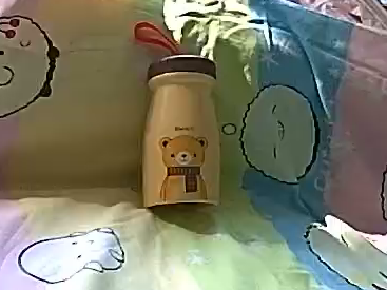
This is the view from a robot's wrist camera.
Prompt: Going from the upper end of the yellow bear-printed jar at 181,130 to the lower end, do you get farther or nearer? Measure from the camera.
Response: nearer

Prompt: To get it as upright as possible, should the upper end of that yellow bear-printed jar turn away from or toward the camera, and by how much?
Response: turn it 36° toward the camera

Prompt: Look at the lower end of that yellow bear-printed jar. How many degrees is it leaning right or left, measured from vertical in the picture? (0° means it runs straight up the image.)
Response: 0°

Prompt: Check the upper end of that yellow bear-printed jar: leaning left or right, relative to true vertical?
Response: left

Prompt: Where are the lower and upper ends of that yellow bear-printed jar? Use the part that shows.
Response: 181,206 and 182,55

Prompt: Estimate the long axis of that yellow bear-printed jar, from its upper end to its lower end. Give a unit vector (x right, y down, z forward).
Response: x=0.02, y=0.95, z=-0.31

